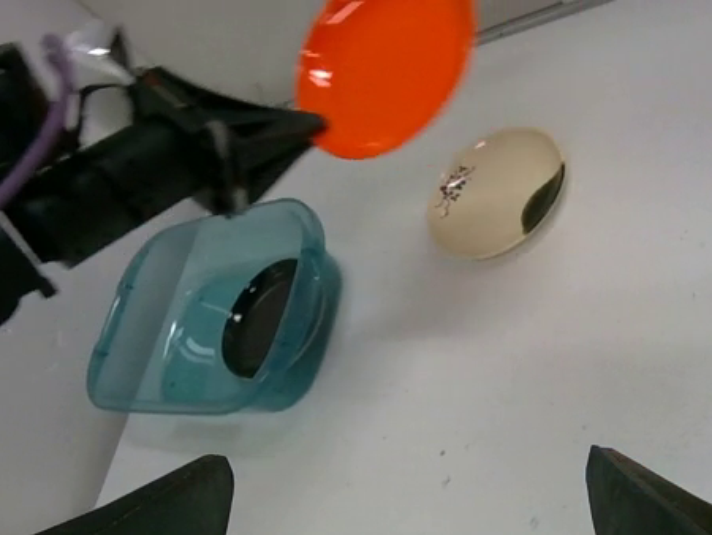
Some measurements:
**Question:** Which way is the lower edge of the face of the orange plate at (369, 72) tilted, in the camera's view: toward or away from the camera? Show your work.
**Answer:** Normal (right, down, forward): [-0.63, -0.15, -0.76]
Result: Toward the camera

